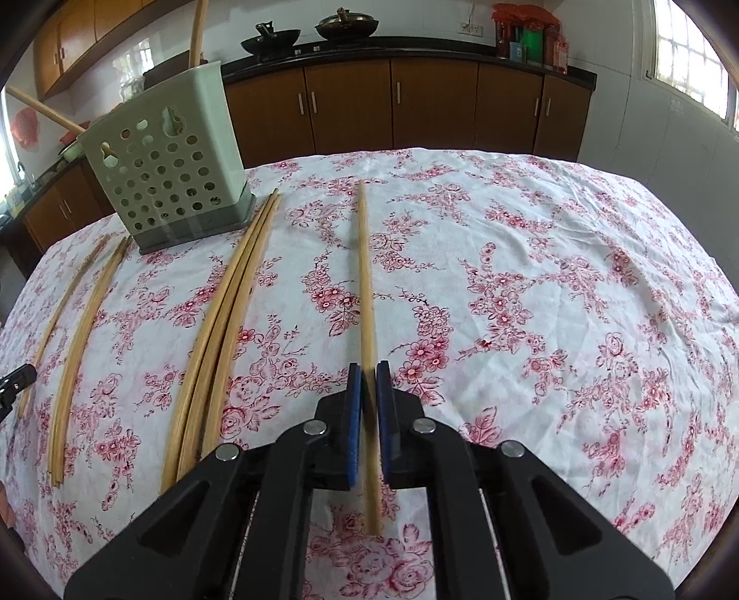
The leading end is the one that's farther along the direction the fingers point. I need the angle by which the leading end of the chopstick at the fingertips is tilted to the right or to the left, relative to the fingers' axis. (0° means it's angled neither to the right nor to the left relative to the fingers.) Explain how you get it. Ends: upper (362, 181); lower (375, 535)
Axis, lower to upper (right, down, forward): (-0.03, -0.75, 0.66)
Fingers: (0.00, -0.26, 0.97)
Result: to the left by 2 deg
